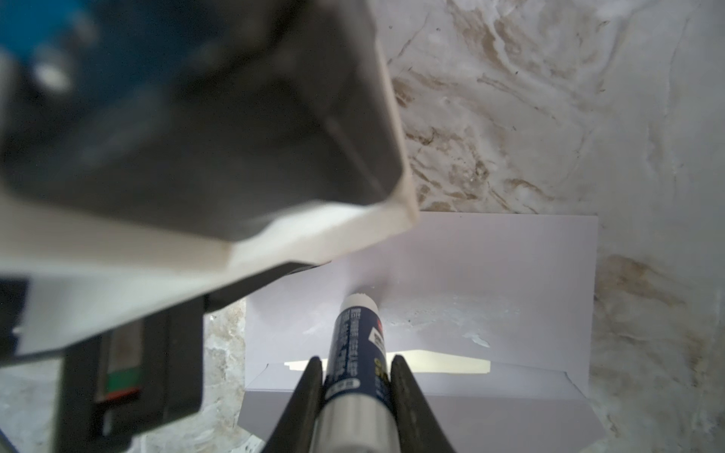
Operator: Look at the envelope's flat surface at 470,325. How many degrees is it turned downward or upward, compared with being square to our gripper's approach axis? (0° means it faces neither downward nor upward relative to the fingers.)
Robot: 25 degrees upward
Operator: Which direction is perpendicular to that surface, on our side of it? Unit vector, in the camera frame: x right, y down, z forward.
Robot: [0.02, 0.04, -1.00]
